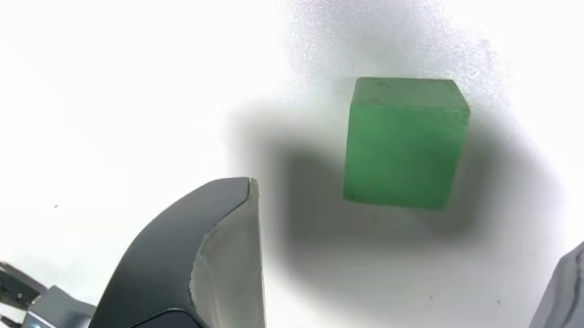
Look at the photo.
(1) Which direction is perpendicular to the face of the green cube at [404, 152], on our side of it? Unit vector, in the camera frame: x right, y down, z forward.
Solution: (-0.18, 0.40, -0.90)
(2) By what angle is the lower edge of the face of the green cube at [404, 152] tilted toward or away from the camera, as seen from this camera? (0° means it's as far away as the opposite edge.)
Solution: 22 degrees away
